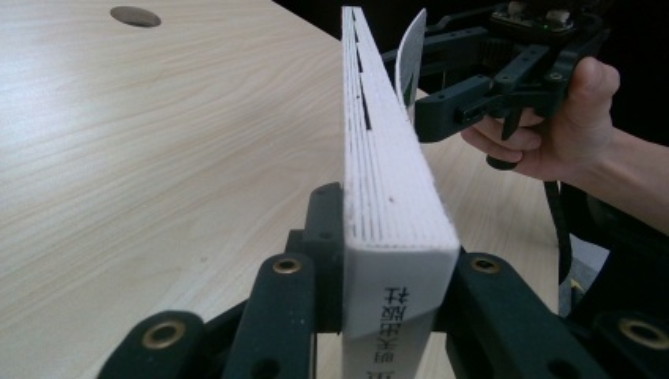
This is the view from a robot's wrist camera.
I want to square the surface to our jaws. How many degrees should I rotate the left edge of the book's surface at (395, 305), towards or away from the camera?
0 degrees
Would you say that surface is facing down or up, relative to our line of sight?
Down
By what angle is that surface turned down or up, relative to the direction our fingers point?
17 degrees down
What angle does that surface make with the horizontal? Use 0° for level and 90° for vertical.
82 degrees
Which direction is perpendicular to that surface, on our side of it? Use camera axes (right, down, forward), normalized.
x=0.00, y=0.58, z=-0.82
